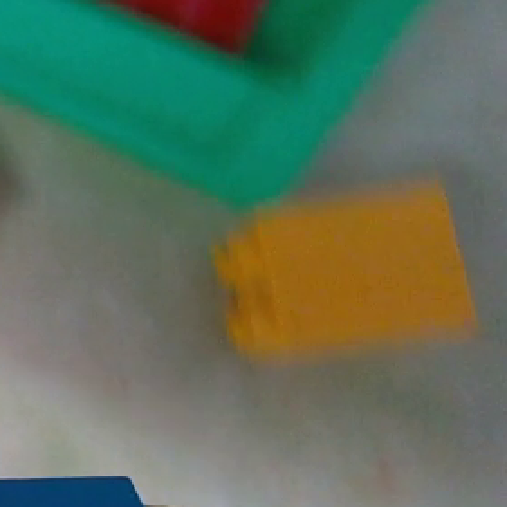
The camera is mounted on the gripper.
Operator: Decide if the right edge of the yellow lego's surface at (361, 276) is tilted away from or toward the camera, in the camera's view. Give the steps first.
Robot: Normal (right, down, forward): (0.26, -0.15, -0.95)
Result: away from the camera
